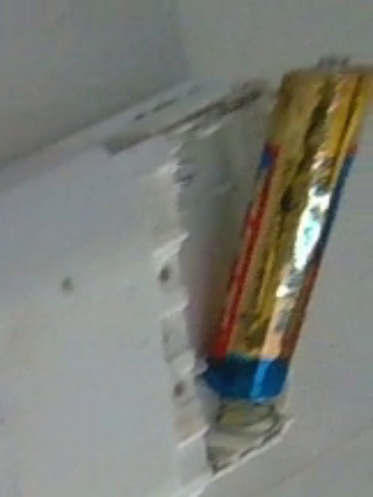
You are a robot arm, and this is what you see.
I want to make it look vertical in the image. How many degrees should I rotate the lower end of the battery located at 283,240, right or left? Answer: turn it 16° right
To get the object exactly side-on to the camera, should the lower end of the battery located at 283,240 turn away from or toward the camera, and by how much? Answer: turn it 5° away from the camera
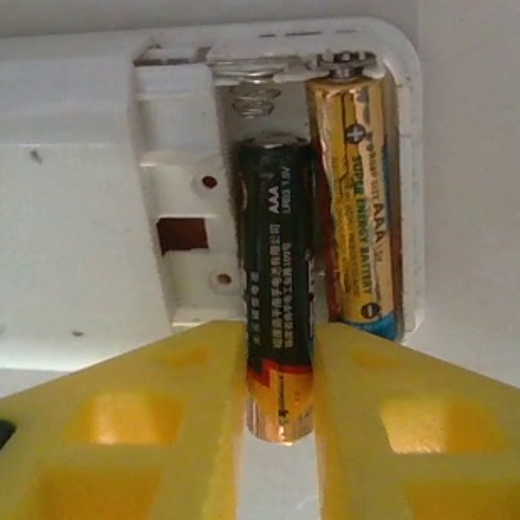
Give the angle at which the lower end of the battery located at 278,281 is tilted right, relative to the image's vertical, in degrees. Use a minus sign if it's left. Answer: 1
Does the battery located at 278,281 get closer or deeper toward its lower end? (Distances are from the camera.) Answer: deeper
